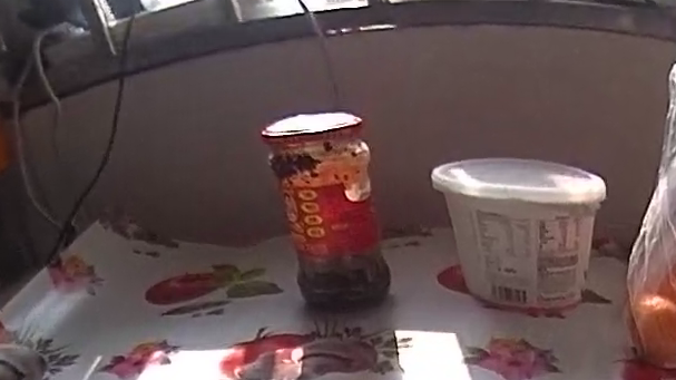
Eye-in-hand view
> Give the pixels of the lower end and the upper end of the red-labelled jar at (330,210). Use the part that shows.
(346,309) and (311,113)
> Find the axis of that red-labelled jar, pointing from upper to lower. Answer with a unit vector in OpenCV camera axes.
[0.13, 0.97, 0.21]
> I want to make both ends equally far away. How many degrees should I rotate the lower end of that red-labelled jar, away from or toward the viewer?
turn it toward the viewer by 14°
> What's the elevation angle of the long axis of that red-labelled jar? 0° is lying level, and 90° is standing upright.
88°
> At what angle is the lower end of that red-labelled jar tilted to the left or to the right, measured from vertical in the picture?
right by 10°
